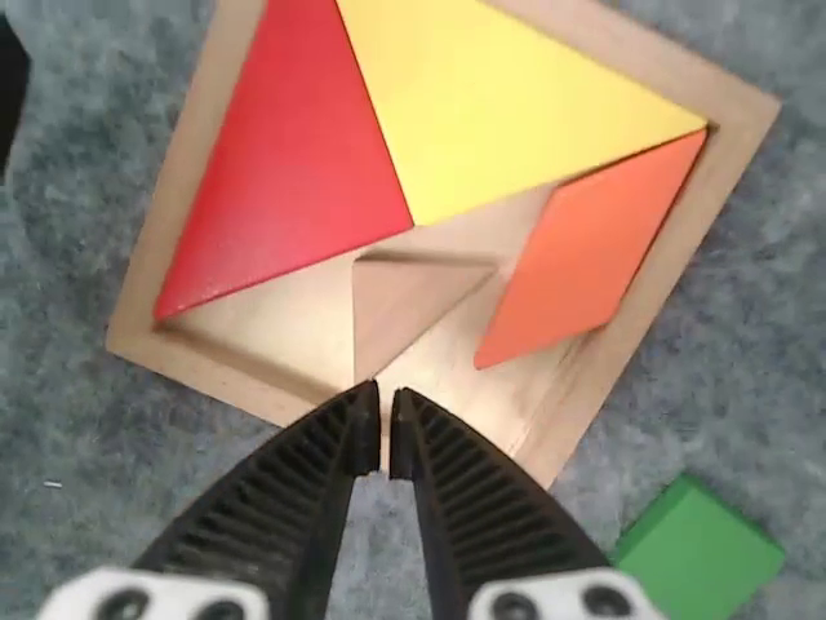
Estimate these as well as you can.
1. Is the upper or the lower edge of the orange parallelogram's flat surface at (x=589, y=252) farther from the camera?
The lower edge.
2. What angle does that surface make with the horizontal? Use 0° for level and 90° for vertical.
3 degrees.
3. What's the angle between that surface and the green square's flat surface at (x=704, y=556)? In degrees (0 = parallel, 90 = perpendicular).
6 degrees.
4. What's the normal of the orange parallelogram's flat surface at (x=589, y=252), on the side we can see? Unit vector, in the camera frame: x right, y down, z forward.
x=-0.07, y=0.31, z=-0.95
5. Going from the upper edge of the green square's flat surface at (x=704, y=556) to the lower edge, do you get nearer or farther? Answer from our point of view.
Farther.
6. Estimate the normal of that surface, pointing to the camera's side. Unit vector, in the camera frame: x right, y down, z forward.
x=-0.07, y=0.21, z=-0.98
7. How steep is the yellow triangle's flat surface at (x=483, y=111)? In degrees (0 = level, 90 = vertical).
1 degree.
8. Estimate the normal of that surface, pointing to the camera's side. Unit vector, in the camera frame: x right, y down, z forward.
x=-0.05, y=0.24, z=-0.97
